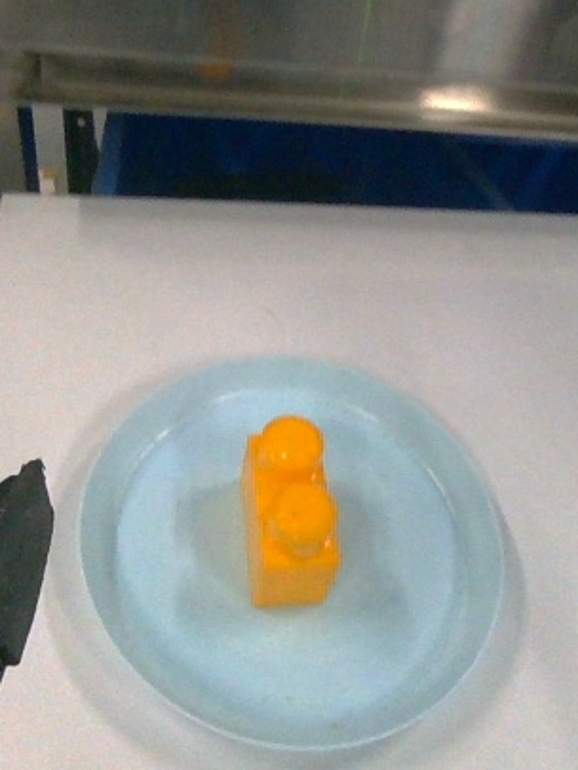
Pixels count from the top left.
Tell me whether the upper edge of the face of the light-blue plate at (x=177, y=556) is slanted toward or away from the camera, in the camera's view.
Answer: Away
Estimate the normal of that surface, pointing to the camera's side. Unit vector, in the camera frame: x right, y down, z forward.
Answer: [0.14, -0.63, -0.76]
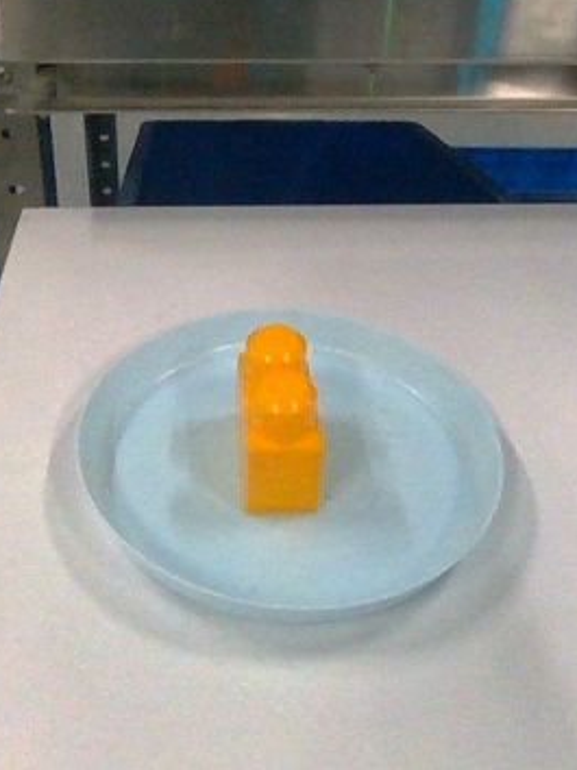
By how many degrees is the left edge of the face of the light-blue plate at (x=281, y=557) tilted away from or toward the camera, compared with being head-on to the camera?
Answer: 4 degrees toward
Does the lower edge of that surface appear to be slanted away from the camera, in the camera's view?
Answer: No
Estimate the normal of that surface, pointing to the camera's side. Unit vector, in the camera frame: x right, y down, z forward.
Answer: [0.05, -0.77, -0.64]
